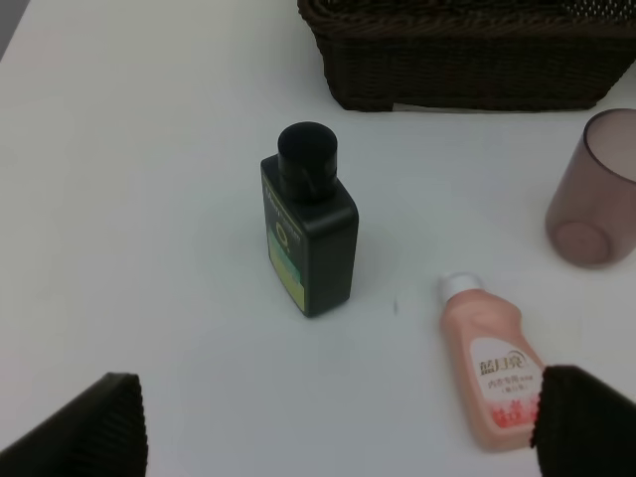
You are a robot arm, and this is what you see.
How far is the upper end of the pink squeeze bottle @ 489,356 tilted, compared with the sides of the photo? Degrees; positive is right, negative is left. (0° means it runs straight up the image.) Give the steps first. Ends: upper 462,272; lower 518,447
Result: -18
